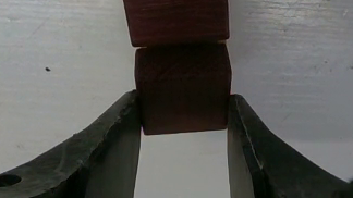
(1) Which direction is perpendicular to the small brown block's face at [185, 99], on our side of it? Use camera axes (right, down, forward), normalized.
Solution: (0.01, 0.66, -0.75)
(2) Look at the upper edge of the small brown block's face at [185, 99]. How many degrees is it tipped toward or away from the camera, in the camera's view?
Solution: 41° toward
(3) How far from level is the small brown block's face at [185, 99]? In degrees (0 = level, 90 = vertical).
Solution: 2°
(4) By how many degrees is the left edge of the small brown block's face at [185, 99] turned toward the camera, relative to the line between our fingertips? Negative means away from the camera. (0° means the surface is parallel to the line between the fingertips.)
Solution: 3
